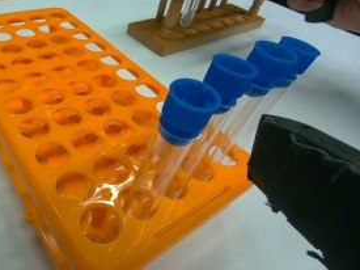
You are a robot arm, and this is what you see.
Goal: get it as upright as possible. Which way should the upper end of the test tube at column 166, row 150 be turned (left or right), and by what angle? Turn it left by 1 degree.
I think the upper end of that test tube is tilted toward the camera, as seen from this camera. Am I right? Yes.
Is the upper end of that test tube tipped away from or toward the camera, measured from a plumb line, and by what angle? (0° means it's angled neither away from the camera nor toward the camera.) Toward by 4 degrees.
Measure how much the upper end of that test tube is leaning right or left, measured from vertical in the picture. Right by 27 degrees.
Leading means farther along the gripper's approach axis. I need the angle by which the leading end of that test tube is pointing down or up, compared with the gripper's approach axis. Down by 62 degrees.
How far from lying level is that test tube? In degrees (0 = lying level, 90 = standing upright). 86 degrees.
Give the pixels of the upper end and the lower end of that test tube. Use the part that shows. column 200, row 82 and column 132, row 217
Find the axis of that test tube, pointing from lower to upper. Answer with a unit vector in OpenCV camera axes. (0.33, -0.64, -0.69)
